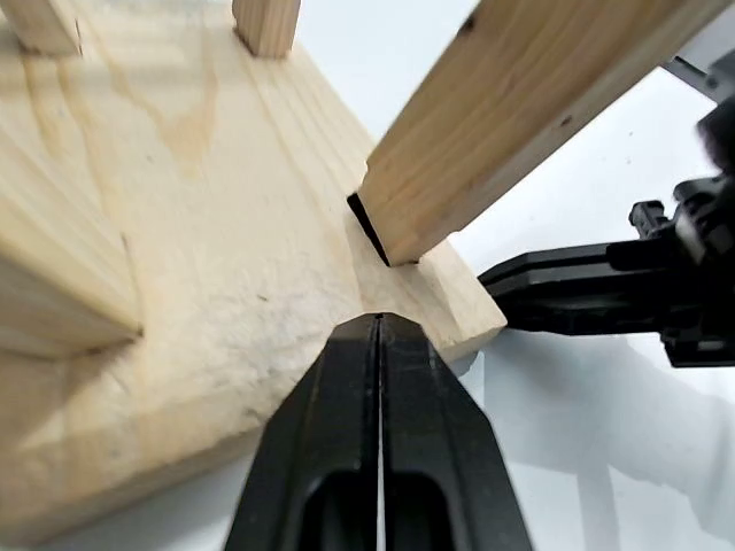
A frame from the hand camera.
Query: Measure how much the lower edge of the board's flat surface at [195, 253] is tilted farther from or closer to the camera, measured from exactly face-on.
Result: 40° closer
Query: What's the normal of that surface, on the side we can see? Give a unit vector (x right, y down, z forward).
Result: [0.25, -0.60, -0.76]
